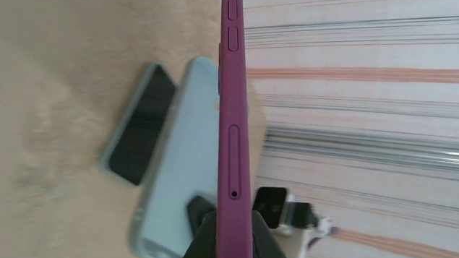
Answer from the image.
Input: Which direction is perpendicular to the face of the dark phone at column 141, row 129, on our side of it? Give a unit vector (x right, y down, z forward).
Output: x=0.90, y=0.10, z=-0.41
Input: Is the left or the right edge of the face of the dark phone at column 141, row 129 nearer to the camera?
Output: the left edge
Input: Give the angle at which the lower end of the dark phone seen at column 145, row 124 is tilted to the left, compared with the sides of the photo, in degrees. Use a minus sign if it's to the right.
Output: 23
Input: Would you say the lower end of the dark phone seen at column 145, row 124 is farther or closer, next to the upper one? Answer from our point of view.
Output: closer
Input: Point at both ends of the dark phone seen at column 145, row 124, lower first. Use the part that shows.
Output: column 122, row 180 and column 168, row 69
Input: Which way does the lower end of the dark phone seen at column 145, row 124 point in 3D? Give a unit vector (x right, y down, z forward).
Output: x=-0.27, y=0.90, z=-0.36
